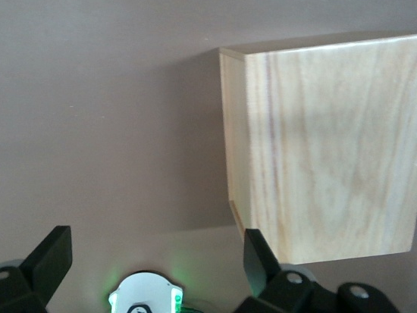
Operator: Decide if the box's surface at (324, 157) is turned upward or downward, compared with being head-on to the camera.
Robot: downward
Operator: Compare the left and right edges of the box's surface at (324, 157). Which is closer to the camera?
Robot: the left edge
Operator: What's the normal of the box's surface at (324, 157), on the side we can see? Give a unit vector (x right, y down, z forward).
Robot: [0.12, 0.39, -0.91]
